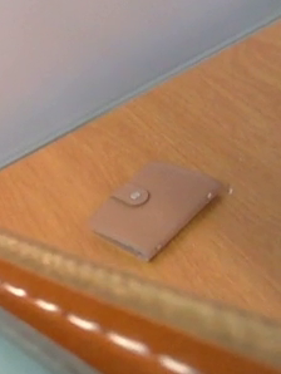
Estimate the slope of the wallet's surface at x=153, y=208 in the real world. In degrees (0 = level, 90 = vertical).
1°
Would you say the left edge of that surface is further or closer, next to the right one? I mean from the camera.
Further
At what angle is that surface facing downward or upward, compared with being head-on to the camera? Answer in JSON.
{"direction": "up", "degrees": 41}
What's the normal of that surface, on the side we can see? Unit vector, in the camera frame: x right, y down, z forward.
[-0.14, -0.68, -0.72]
